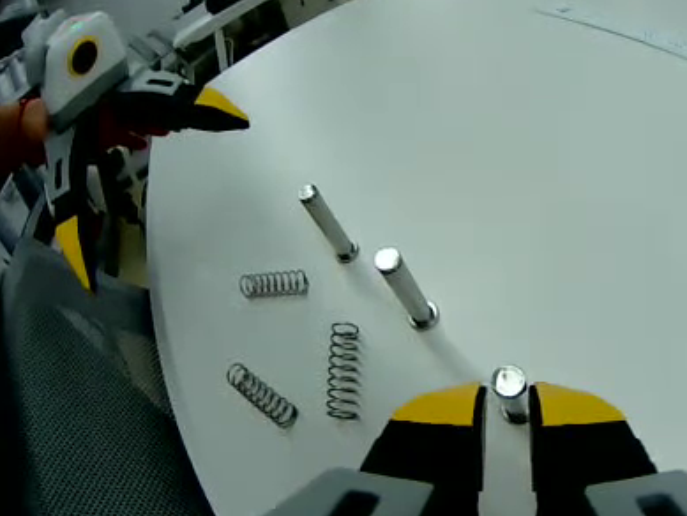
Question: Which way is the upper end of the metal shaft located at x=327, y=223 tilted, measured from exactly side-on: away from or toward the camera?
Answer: toward

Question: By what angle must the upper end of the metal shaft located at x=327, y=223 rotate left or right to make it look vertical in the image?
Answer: turn it 34° right

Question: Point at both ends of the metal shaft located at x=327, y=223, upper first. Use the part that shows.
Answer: x=303, y=186 and x=352, y=259

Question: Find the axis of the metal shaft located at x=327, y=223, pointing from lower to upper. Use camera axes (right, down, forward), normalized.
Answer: (-0.42, -0.54, -0.73)

